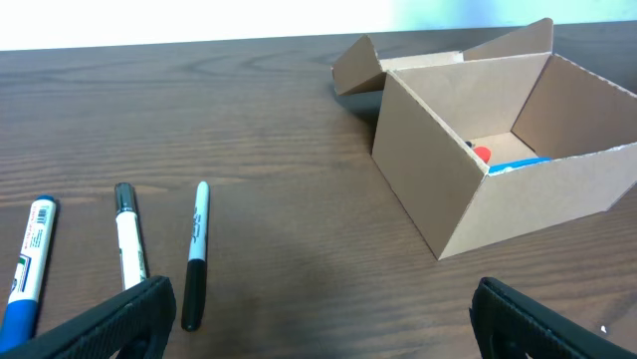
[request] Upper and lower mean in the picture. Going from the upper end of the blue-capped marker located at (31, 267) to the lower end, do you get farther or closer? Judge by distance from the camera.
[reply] Closer.
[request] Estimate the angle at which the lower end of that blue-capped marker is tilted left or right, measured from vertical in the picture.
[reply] Left by 10 degrees.
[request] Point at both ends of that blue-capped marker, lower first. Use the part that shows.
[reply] (16, 349) and (44, 194)
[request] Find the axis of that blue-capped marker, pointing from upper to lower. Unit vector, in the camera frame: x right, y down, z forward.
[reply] x=0.40, y=0.68, z=-0.62
